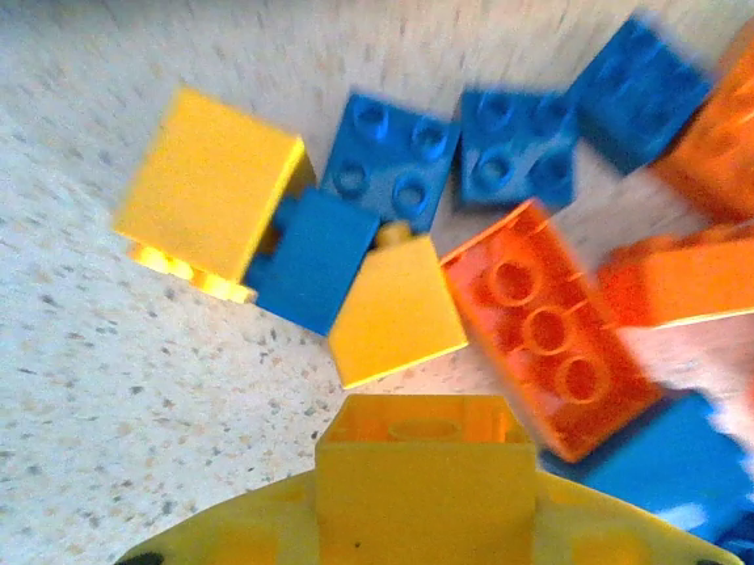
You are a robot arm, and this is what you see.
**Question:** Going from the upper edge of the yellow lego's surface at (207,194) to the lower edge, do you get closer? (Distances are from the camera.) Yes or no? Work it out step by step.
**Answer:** Normal (right, down, forward): x=-0.02, y=-0.09, z=-1.00
Result: Yes

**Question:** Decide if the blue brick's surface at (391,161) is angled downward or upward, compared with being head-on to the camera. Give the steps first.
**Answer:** Normal (right, down, forward): x=-0.01, y=-0.13, z=-0.99
Result: Up

